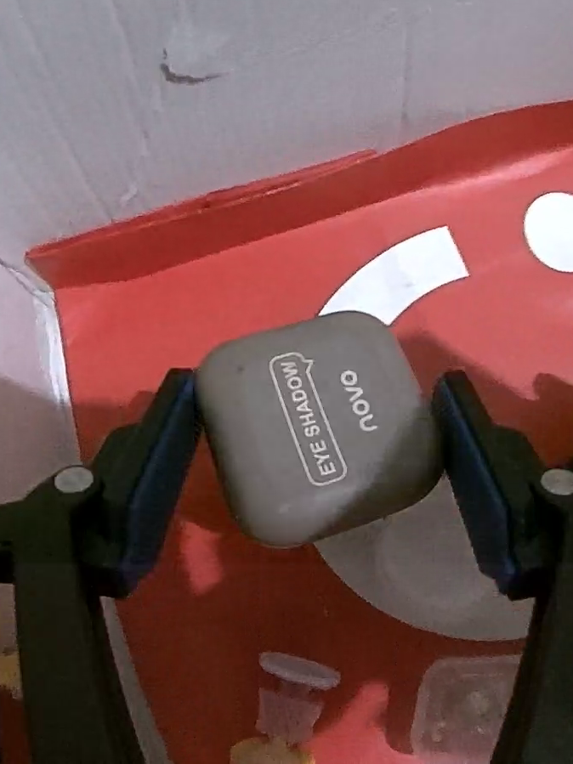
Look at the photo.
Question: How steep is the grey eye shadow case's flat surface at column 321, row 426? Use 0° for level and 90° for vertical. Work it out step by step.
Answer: Normal (right, down, forward): x=0.05, y=-0.39, z=-0.92
Up: x=-0.10, y=-0.28, z=-0.96
Result: 11°

